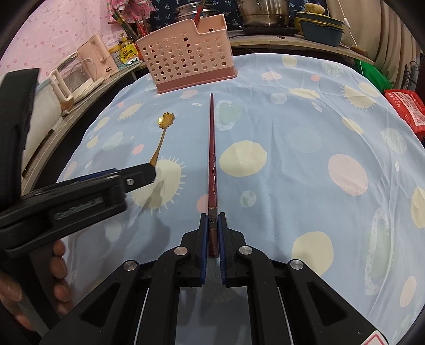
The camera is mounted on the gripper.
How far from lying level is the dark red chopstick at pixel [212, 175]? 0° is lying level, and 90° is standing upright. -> 2°.
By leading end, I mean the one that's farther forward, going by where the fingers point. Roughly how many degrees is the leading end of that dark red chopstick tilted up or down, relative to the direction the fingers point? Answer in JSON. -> {"direction": "up", "degrees": 38}
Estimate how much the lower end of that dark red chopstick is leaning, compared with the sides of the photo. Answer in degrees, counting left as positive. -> -1
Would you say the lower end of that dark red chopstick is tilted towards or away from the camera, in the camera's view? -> Towards.
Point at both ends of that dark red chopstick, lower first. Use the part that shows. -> [213, 257] and [211, 93]
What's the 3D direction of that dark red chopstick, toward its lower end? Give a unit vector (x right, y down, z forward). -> [0.01, 0.77, -0.64]
